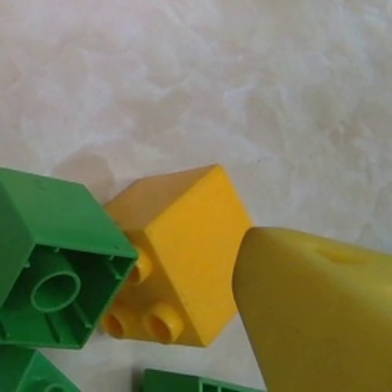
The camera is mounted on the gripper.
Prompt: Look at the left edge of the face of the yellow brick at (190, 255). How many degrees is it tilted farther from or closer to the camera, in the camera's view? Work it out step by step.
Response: Normal (right, down, forward): x=0.75, y=-0.17, z=-0.63
Result: closer by 49 degrees

